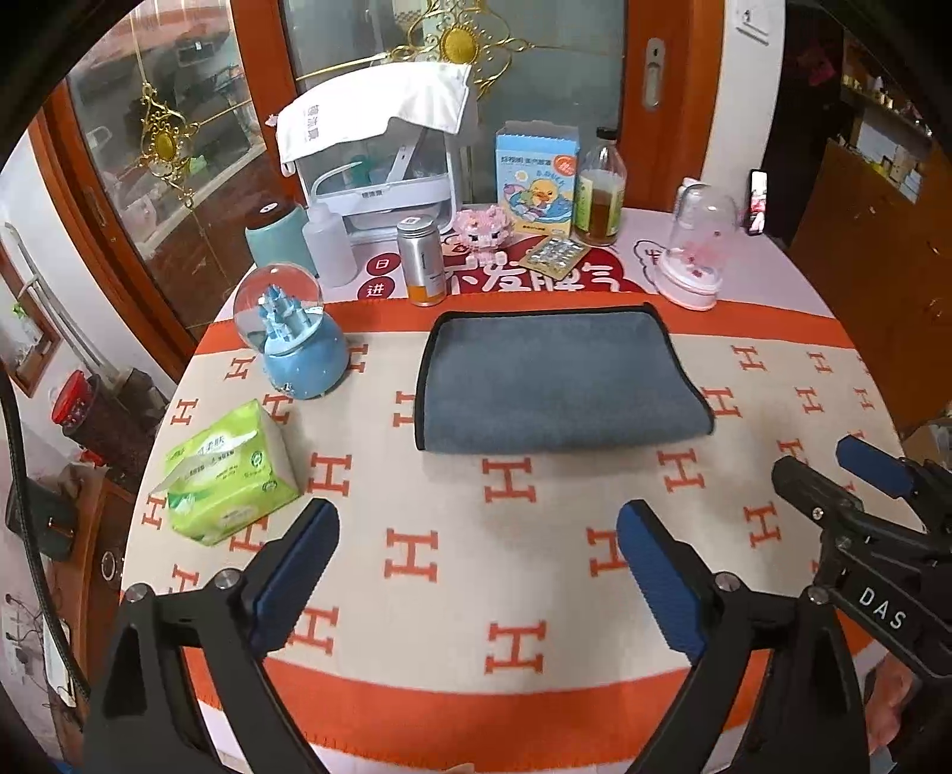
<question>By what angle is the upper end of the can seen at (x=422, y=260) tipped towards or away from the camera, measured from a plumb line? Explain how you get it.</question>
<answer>Ends: upper (x=416, y=215); lower (x=430, y=305)
Axis, lower to upper (right, down, forward): [-0.06, -0.70, -0.71]
Up: [-0.05, -0.60, -0.80]
Result: 8 deg away from the camera.</answer>
